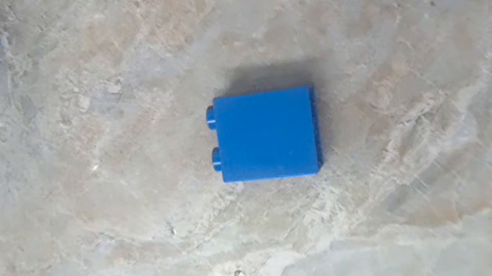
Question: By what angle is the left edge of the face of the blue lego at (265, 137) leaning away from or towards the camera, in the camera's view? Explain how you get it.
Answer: Normal (right, down, forward): x=-0.27, y=0.14, z=-0.95
Result: 14° away

